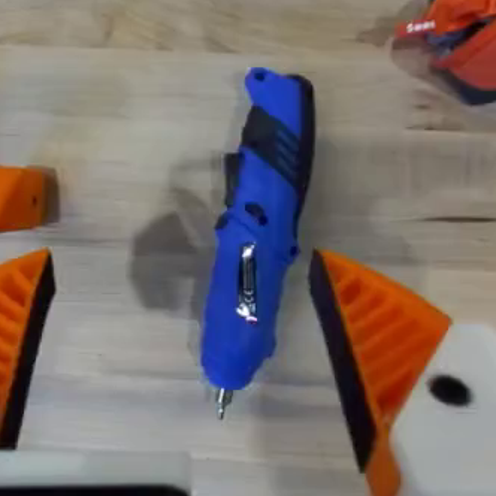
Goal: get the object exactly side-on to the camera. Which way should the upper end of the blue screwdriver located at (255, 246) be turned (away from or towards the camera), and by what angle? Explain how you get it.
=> Ends: upper (289, 71); lower (222, 419)
Axis, lower to upper (right, down, forward): x=0.19, y=-0.98, z=-0.02
Result: Turn it away from the camera by 1°
